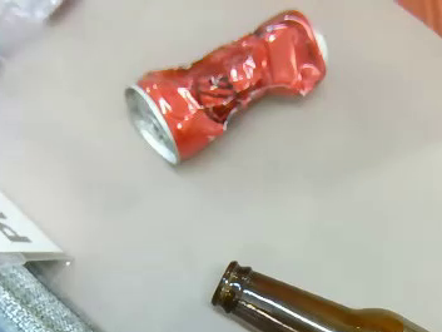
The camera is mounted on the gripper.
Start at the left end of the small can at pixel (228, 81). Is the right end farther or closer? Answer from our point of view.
farther
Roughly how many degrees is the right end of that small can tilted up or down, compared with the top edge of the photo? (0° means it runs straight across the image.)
up by 29 degrees
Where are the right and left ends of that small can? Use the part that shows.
(320, 34) and (140, 134)
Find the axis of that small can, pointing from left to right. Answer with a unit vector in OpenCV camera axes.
(0.75, -0.52, 0.40)
